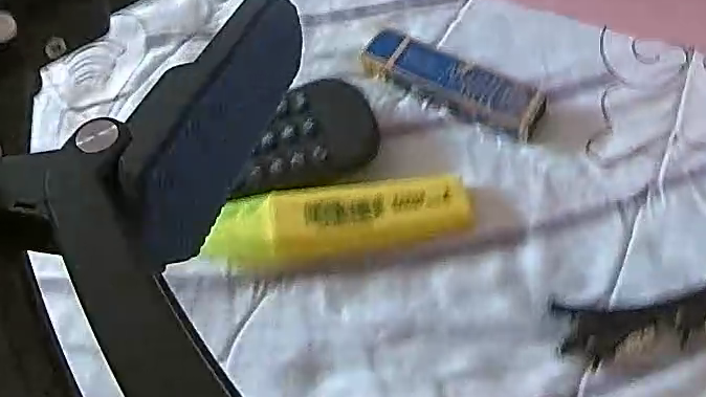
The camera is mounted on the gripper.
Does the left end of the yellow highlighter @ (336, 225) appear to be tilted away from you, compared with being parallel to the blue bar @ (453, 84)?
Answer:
No.
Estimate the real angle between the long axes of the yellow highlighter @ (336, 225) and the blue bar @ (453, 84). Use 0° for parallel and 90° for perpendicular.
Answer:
45 degrees.
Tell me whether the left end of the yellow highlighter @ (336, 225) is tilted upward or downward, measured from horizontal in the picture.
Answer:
Down.
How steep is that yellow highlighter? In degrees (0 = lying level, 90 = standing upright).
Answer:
3 degrees.
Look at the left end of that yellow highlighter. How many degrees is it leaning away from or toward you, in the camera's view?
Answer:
Away by 7 degrees.
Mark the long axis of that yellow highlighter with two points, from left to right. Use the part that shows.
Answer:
(195, 240) and (476, 198)
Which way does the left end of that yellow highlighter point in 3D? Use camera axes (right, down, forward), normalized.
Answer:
x=-0.98, y=0.21, z=0.07
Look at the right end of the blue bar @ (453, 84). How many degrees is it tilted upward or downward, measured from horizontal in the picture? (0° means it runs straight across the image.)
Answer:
Down by 24 degrees.
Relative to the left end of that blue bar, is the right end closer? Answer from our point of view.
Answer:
Yes.
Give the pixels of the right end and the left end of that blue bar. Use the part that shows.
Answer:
(540, 122) and (367, 43)
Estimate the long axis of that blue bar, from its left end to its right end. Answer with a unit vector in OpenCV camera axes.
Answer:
x=0.79, y=0.47, z=-0.39
